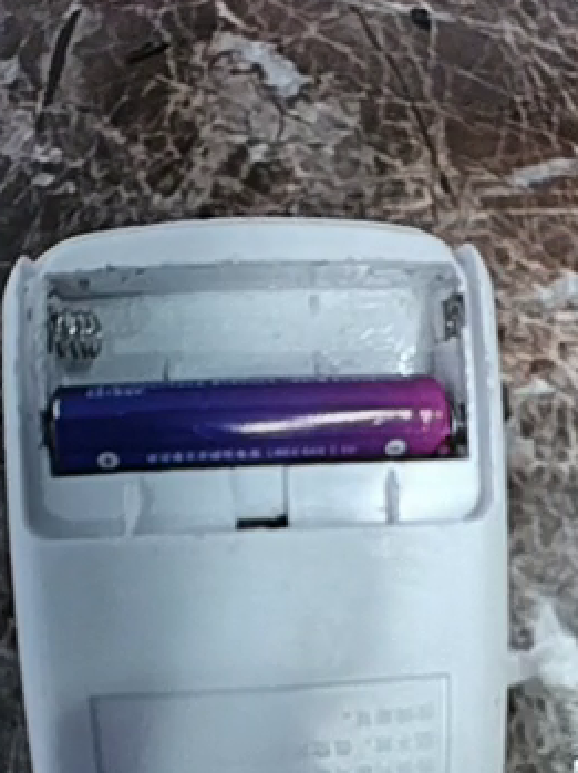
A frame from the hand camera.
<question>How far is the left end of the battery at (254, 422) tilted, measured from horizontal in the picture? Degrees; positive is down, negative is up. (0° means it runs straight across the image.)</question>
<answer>1</answer>
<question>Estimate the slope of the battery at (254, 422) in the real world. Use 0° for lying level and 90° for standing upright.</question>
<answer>15 deg</answer>
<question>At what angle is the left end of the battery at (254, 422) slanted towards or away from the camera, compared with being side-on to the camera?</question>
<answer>towards by 6 deg</answer>
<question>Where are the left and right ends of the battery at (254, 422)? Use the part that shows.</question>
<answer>(47, 430) and (461, 419)</answer>
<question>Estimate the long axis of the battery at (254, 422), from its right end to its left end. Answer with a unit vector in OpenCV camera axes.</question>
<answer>[-0.99, 0.02, -0.14]</answer>
